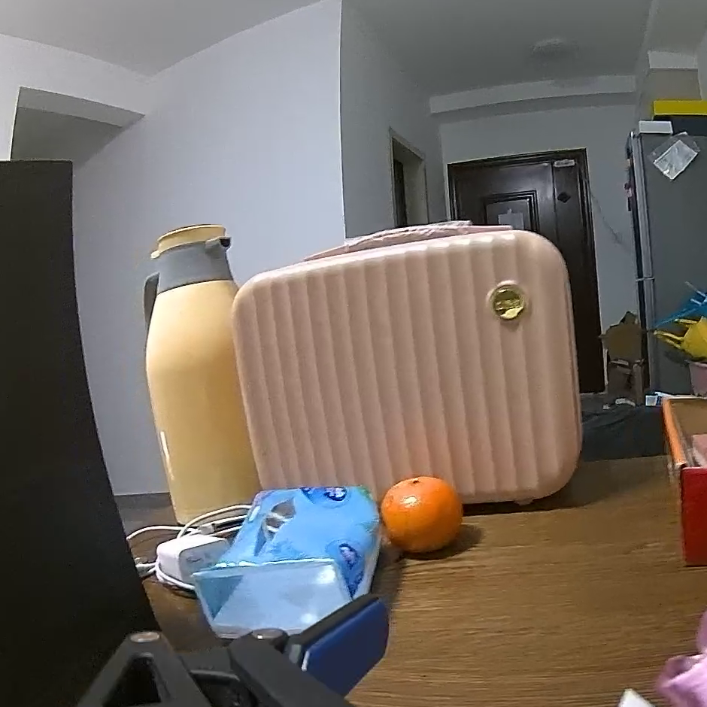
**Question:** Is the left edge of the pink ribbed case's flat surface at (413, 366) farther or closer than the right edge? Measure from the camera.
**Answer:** farther

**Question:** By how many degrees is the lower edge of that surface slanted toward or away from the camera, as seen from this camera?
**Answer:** away from the camera by 8 degrees

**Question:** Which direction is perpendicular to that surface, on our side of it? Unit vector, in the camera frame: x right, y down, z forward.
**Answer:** [-0.34, 0.11, -0.93]

